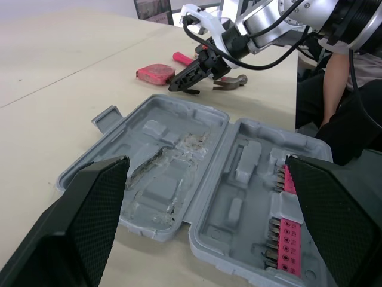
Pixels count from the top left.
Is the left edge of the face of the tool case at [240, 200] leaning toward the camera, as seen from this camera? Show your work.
Normal (right, down, forward): x=0.07, y=-0.77, z=-0.63
Result: yes

